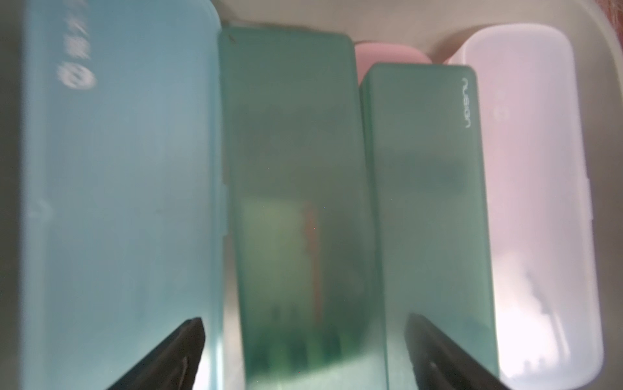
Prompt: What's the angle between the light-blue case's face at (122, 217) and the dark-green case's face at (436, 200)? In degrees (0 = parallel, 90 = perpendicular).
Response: 4 deg

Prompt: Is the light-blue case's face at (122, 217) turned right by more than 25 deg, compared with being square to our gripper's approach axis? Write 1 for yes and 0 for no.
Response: 0

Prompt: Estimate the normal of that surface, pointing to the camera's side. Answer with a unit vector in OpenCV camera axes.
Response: [0.27, -0.06, -0.96]

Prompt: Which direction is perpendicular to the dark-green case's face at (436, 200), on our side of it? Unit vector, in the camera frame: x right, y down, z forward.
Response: [0.21, -0.08, -0.97]

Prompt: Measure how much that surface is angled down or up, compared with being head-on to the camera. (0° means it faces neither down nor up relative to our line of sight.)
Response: up by 4 deg

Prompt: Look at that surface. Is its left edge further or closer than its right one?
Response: closer

